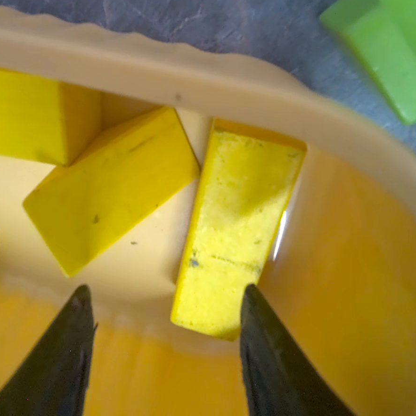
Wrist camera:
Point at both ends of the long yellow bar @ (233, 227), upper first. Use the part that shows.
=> (265, 129) and (197, 336)
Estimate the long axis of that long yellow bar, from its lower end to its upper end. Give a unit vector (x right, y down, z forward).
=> [0.24, -0.75, -0.61]
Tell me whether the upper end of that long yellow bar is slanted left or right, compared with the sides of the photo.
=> right
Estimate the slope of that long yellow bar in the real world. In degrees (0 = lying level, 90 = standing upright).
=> 1°
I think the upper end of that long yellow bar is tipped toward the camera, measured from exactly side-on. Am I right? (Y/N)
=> Y
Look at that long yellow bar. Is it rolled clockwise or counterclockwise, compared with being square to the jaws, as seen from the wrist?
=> clockwise
